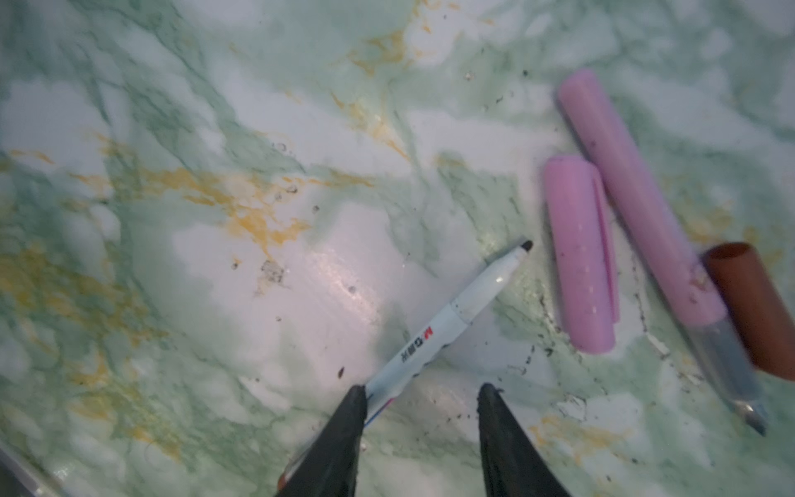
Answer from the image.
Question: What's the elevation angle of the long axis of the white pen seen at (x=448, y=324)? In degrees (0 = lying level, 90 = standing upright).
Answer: 2 deg.

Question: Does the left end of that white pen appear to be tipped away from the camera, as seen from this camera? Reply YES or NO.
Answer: YES

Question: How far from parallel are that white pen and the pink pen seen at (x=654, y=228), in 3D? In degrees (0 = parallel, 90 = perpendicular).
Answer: 77 deg.

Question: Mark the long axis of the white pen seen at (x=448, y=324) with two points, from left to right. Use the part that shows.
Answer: (x=357, y=414) and (x=531, y=242)

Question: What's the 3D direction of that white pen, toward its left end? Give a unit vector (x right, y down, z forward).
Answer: [-0.68, 0.70, 0.22]

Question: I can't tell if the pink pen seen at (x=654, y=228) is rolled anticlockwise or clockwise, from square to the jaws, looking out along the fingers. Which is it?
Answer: Anticlockwise.

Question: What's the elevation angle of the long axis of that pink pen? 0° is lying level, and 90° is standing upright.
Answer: 1 deg.

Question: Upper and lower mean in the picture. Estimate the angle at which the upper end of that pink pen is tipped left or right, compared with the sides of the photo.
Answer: Left by 28 deg.

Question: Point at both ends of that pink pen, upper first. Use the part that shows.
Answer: (x=571, y=75) and (x=764, y=434)

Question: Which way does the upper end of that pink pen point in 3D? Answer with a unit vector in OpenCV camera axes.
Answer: [-0.54, -0.84, -0.04]

